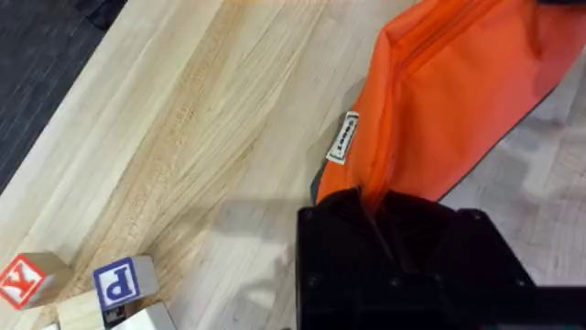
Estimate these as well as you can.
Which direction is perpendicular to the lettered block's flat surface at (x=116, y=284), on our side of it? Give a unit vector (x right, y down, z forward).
(-0.03, -0.24, -0.97)
